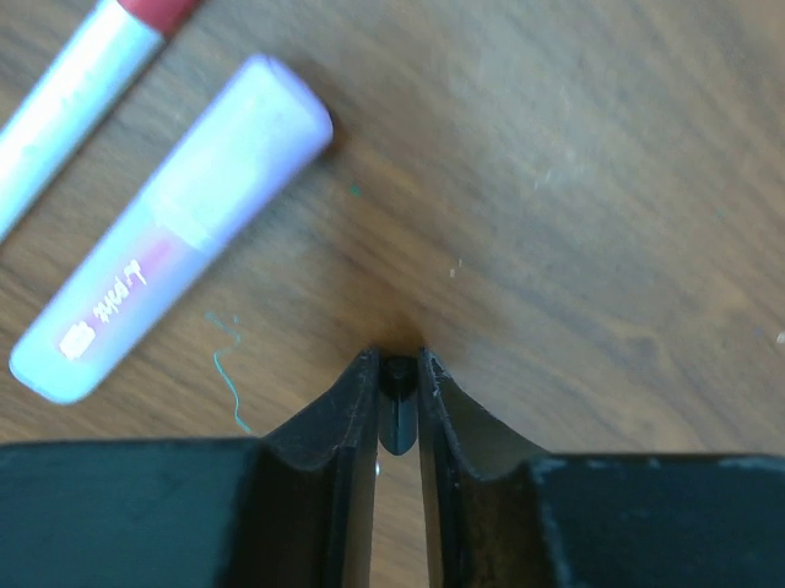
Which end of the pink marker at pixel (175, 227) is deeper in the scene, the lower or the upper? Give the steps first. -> Ends: lower (37, 393); upper (299, 80)
Axis, upper to lower (right, down, forward): (-0.71, 0.63, 0.32)
Result: lower
